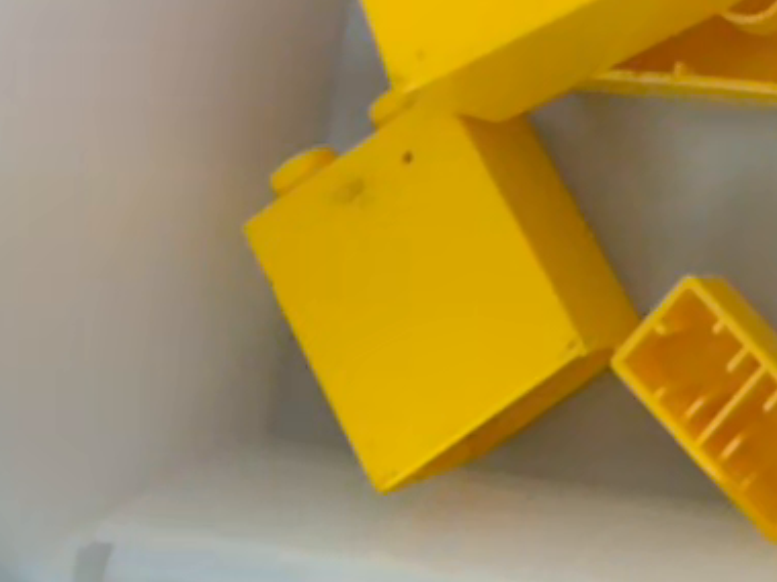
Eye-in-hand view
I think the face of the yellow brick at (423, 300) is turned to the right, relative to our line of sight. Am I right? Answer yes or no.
No

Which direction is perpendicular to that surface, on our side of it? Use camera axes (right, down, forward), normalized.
x=-0.41, y=0.01, z=-0.91

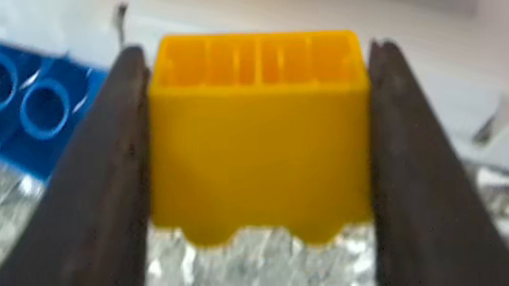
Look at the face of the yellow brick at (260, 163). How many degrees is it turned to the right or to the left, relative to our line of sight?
2° left

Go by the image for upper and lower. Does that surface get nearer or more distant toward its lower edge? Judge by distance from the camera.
More distant

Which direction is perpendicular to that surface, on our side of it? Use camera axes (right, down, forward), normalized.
x=-0.04, y=0.62, z=-0.78

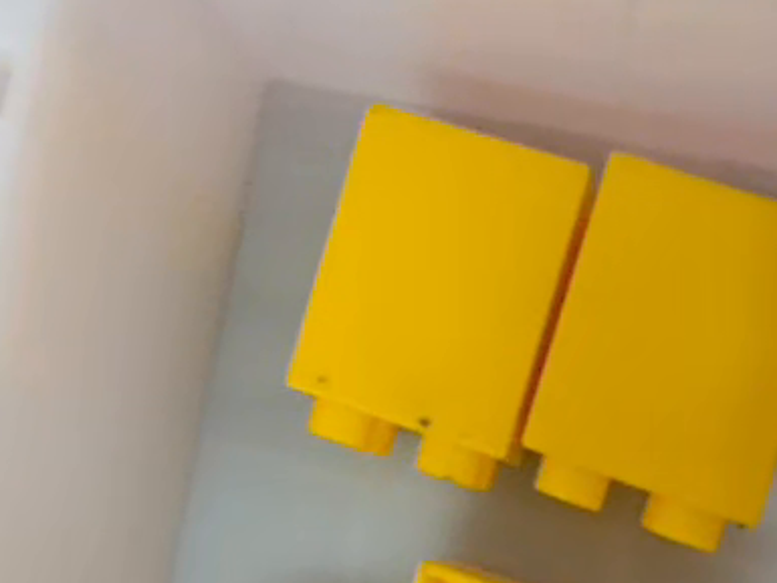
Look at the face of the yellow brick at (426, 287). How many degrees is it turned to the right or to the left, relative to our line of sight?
8° left

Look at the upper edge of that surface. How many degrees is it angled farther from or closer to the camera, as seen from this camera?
8° farther

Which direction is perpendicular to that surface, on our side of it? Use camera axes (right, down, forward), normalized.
x=-0.16, y=-0.13, z=-0.98

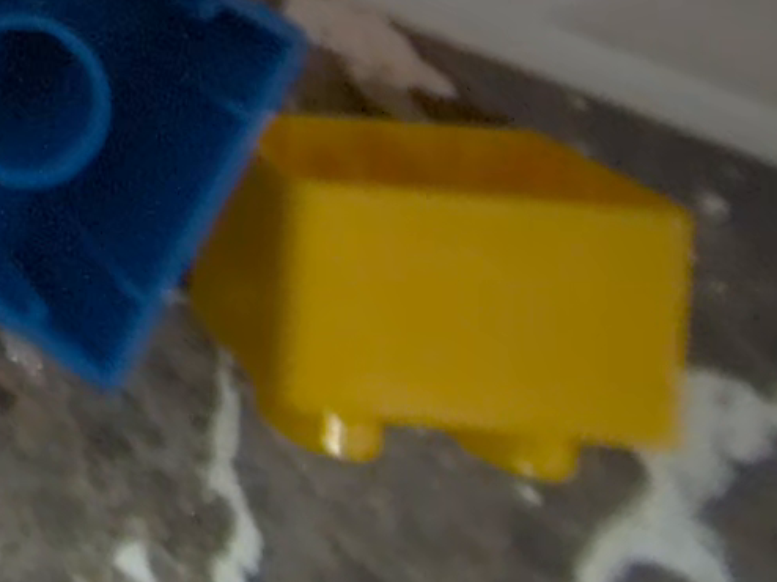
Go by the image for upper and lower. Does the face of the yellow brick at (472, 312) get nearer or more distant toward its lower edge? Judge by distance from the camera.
More distant

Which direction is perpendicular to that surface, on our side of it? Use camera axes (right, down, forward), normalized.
x=0.49, y=0.44, z=-0.75

